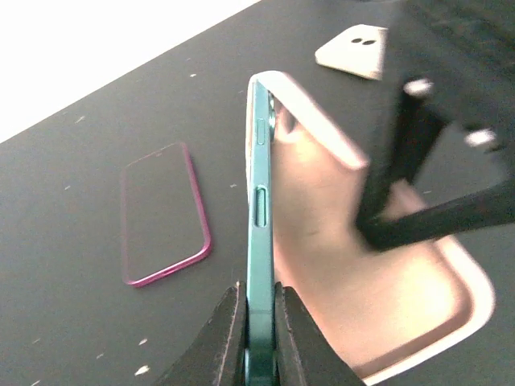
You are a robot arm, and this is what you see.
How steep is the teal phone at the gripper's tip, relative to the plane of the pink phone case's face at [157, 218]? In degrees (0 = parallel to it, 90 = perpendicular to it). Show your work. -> Ends: lower [260, 385]; upper [261, 80]
Axis, upper to lower (right, down, forward): x=-0.01, y=0.74, z=-0.67
Other normal: x=-0.28, y=-0.62, z=-0.73
Result: 2 degrees
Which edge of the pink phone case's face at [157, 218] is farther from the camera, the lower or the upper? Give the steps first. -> Normal (right, down, forward): x=-0.28, y=-0.62, z=-0.73
Result: Upper
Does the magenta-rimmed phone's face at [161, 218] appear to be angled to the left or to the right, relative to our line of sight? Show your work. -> Normal (right, down, forward): x=-0.28, y=-0.62, z=-0.73
Result: Left
